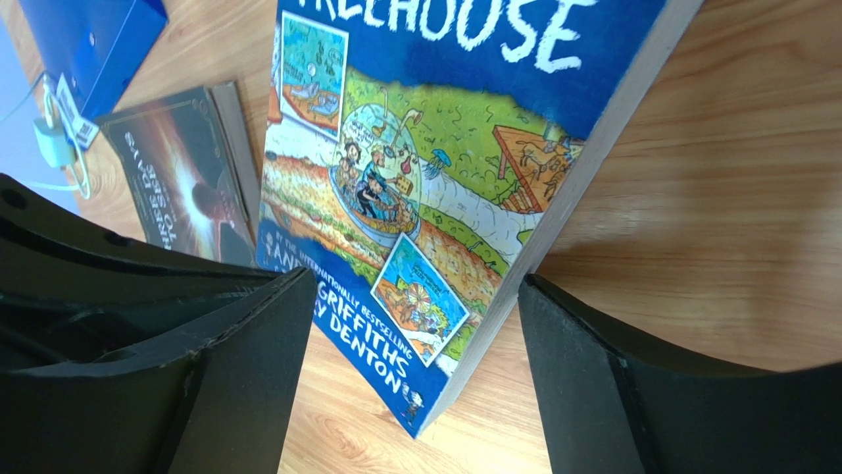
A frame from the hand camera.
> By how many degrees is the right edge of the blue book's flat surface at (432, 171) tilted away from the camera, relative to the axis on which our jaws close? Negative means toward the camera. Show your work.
Normal (right, down, forward): x=-0.65, y=0.28, z=-0.70
Line between the fingertips: x=1.00, y=-0.01, z=0.00
Result: -41
